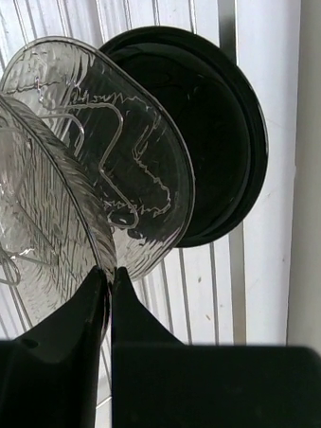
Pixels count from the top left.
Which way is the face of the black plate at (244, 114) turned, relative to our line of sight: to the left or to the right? left
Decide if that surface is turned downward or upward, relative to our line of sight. down
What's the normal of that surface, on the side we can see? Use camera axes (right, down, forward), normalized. [-0.36, 0.38, -0.85]
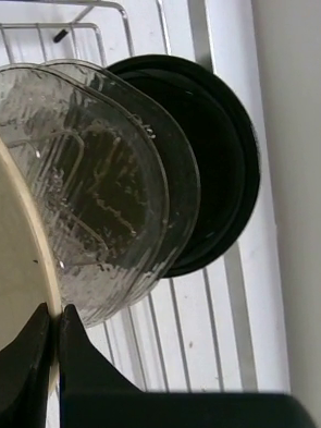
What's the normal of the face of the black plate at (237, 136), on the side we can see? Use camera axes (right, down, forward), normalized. [-0.24, 0.17, -0.96]
